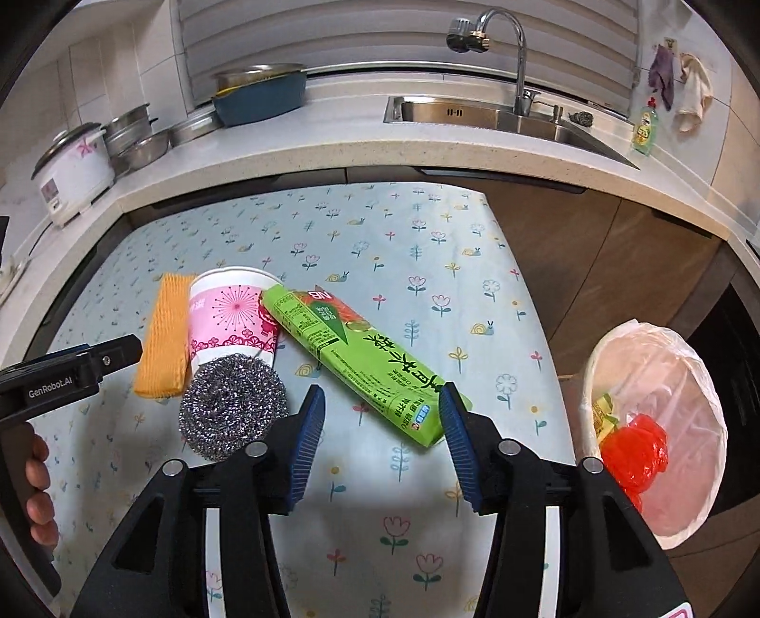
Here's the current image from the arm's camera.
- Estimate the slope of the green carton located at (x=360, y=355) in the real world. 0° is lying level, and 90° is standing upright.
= 1°.
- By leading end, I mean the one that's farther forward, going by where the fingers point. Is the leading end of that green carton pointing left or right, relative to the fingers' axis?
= Left.
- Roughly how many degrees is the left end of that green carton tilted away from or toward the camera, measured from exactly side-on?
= Away by 34°.
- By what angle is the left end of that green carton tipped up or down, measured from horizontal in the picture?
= Up by 39°.
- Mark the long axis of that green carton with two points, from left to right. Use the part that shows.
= (x=273, y=281) and (x=449, y=426)
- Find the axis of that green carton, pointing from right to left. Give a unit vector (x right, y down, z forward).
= (-0.71, -0.48, 0.51)
